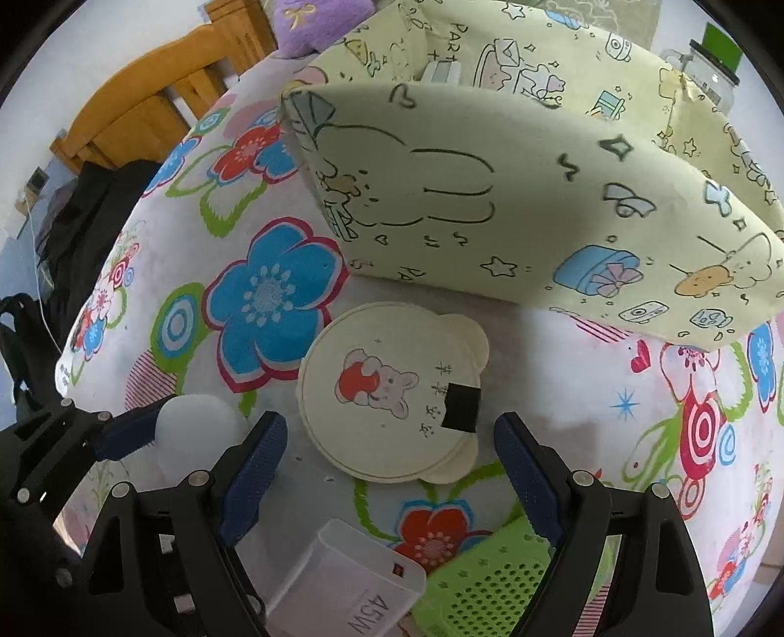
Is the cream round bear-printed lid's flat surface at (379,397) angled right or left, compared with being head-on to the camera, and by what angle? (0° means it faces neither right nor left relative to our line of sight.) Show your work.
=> Normal (right, down, forward): (-0.09, -0.32, -0.94)
Result: 8° left.
